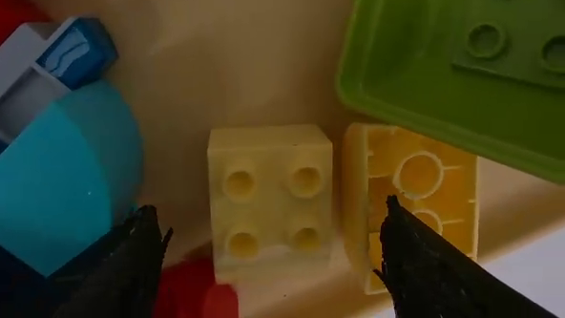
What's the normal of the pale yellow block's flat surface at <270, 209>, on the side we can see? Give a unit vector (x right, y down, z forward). (0.12, 0.30, -0.95)
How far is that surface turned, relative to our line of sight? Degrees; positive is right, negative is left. 6
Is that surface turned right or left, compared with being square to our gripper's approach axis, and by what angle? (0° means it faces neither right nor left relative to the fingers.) right by 5 degrees
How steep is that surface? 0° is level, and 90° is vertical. 3 degrees
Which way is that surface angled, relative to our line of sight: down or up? down
